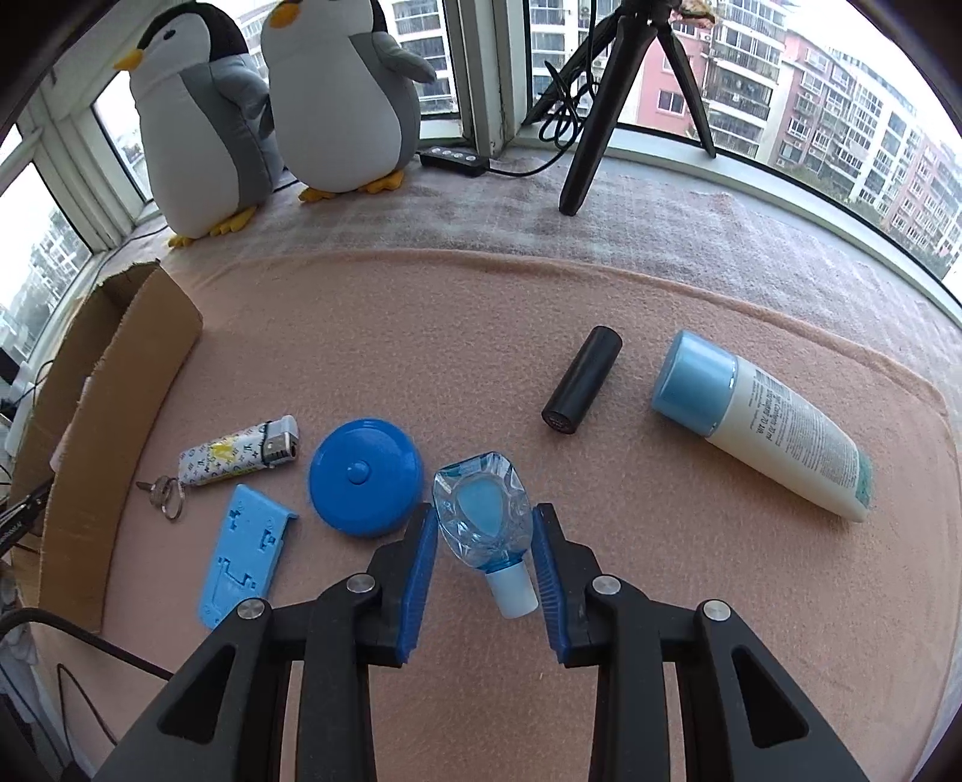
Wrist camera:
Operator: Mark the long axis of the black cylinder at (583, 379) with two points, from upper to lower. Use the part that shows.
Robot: (611, 329) and (554, 429)
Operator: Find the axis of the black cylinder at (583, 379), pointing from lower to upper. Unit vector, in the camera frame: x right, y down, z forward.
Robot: [0.54, -0.76, 0.36]
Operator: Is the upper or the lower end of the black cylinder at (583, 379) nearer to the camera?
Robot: the lower end
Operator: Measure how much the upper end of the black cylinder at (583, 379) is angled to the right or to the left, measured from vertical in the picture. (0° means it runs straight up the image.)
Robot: to the right by 30°
